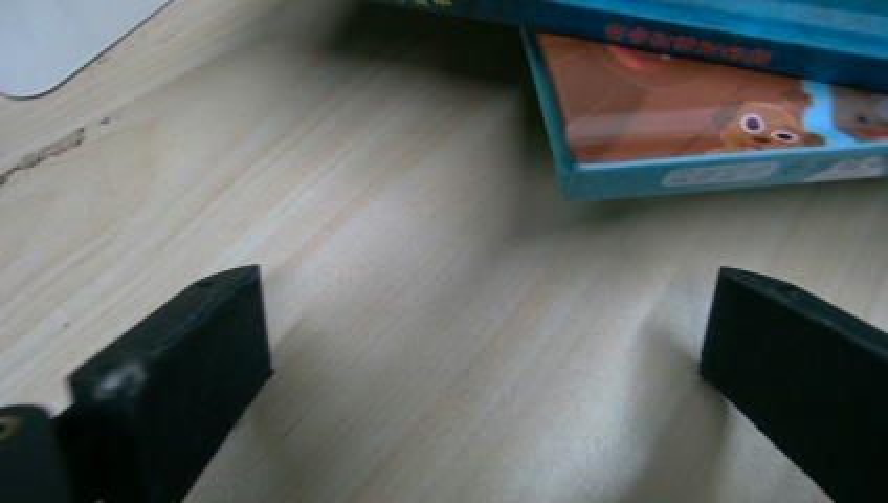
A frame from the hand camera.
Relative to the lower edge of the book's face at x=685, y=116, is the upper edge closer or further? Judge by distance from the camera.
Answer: further
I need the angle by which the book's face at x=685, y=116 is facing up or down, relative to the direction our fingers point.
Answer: 45° up
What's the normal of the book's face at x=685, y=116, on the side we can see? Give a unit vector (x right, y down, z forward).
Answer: [0.00, -0.44, -0.90]
